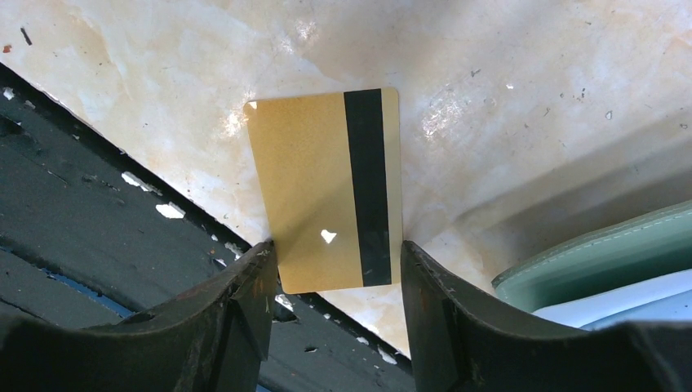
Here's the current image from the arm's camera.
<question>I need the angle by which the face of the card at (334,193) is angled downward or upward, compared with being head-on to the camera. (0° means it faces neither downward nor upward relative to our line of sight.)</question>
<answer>26 degrees down</answer>
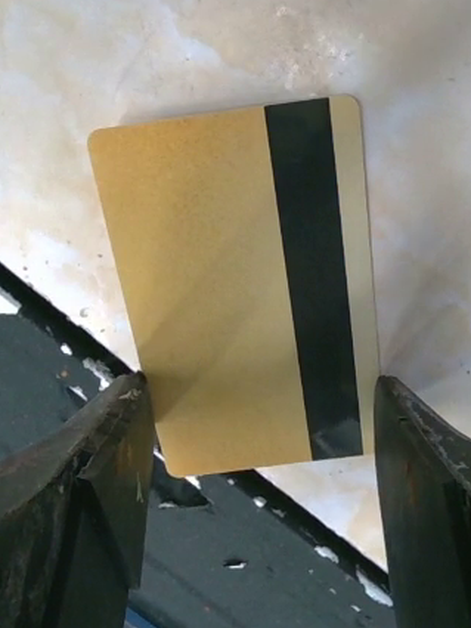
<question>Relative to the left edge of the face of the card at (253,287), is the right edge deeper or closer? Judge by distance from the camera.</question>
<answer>closer</answer>
